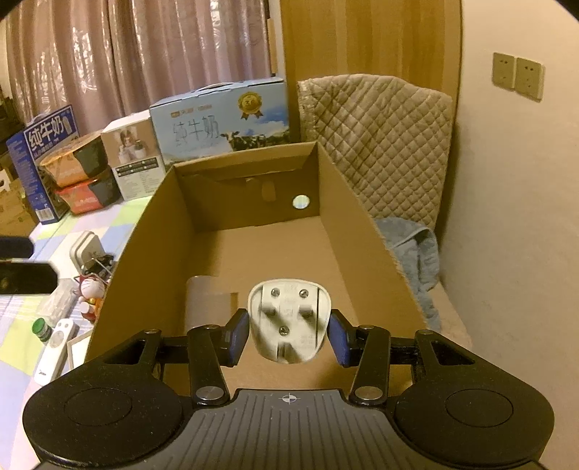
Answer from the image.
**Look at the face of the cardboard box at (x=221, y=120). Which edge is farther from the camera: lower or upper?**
lower

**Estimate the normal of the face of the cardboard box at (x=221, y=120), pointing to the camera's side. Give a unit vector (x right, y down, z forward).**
[0.14, 0.60, -0.79]

